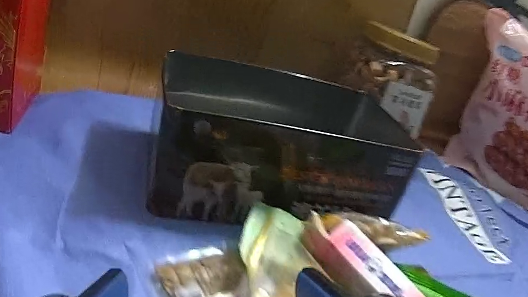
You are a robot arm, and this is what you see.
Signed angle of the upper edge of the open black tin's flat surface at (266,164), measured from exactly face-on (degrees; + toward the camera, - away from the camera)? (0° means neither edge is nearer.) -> 32
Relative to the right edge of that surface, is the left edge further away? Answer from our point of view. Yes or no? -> no
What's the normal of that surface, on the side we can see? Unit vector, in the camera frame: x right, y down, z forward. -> x=0.23, y=0.48, z=-0.85
